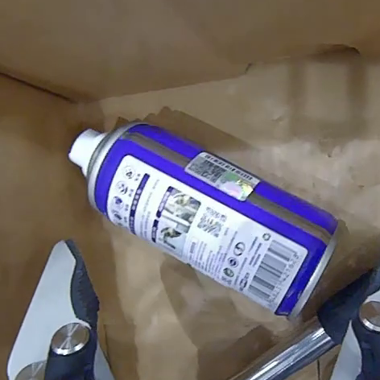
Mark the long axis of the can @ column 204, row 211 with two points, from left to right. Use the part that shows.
column 76, row 138 and column 320, row 278
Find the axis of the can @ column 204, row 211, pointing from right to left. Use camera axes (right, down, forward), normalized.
(-0.79, -0.45, 0.41)
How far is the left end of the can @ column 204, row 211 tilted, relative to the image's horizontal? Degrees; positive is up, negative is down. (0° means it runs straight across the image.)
30
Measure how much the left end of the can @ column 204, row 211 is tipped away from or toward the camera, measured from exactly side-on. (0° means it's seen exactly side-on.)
Away by 23 degrees
